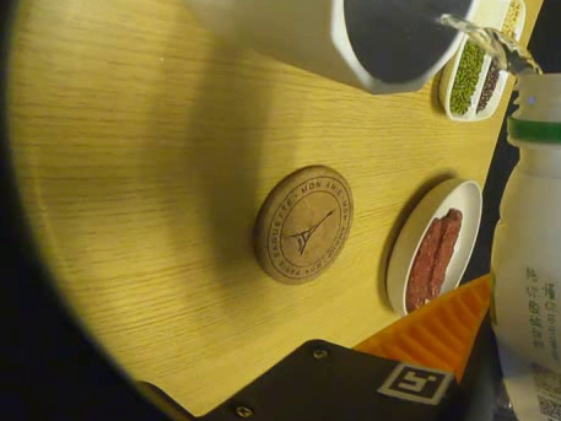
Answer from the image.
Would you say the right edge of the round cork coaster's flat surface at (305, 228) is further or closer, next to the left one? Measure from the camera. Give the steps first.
Normal (right, down, forward): (0.68, 0.33, -0.65)
Result: further
